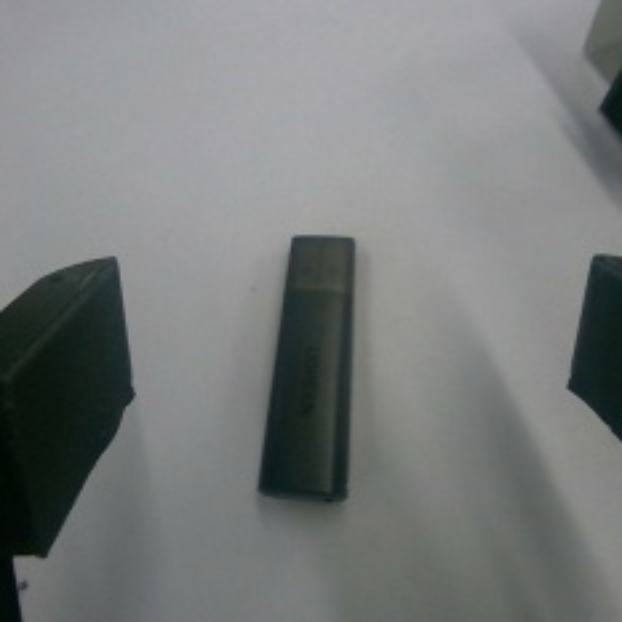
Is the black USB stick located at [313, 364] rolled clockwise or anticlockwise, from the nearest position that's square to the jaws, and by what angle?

8° clockwise

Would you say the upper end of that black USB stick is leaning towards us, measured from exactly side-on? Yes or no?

no

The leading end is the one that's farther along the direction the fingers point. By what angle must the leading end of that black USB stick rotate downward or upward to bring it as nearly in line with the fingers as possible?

turn it 48° downward

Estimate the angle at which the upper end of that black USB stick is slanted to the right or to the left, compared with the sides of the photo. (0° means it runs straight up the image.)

6° to the right

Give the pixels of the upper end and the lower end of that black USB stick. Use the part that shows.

[326, 236] and [299, 498]

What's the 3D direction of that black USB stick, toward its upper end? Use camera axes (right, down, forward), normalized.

[0.10, -0.91, 0.41]

